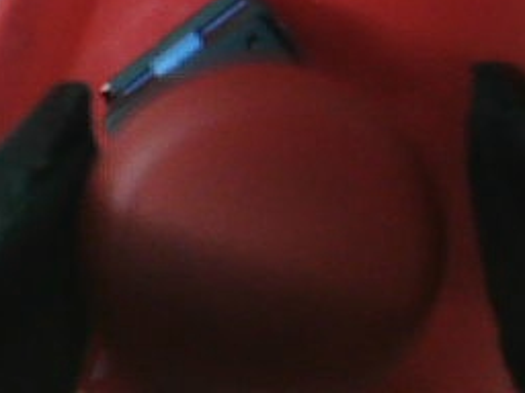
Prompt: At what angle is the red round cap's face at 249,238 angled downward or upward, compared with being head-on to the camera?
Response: 15 degrees down.

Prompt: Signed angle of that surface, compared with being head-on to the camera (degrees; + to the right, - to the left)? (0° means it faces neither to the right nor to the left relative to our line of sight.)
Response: 5

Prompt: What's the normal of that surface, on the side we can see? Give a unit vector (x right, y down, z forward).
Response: [0.09, 0.21, -0.97]

